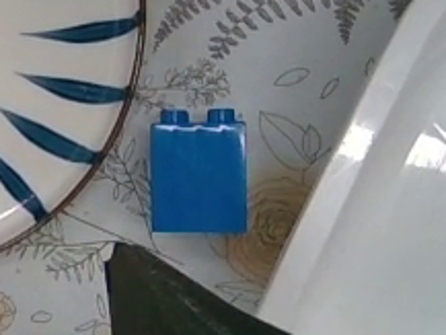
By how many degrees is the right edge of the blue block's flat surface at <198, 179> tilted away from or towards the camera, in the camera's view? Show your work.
Normal (right, down, forward): (-0.01, 0.02, -1.00)
Result: towards by 2°

